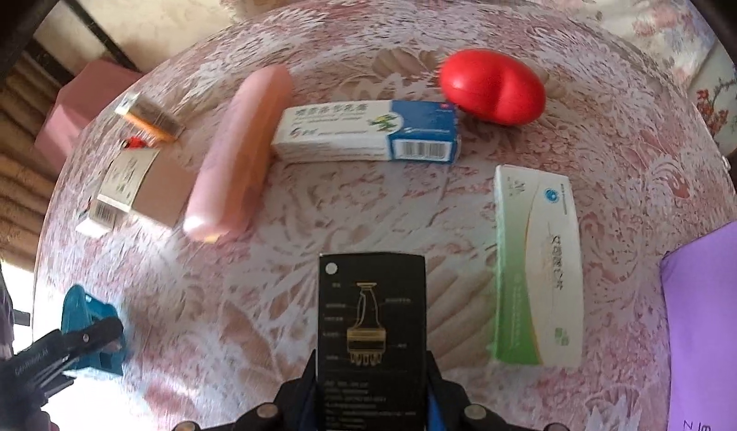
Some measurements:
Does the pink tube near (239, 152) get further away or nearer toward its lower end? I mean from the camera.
nearer

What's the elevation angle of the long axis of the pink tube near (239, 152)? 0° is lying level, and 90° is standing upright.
1 deg

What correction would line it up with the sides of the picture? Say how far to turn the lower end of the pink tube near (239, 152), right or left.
turn it 22 deg right

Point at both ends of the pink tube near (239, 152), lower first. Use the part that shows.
(209, 244) and (281, 65)

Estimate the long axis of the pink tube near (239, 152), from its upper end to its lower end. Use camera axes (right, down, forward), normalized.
x=-0.17, y=0.92, z=-0.35

